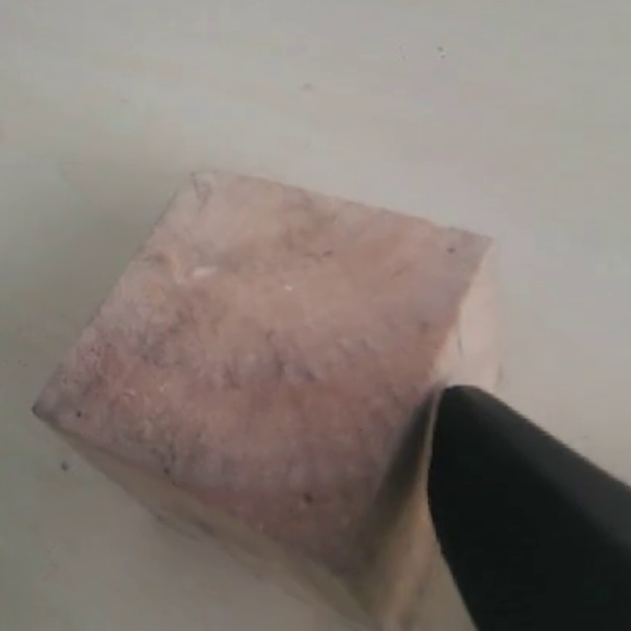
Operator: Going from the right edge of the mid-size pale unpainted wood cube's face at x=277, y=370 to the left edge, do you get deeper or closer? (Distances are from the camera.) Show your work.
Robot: Normal (right, down, forward): x=-0.17, y=-0.51, z=-0.85
Result: deeper
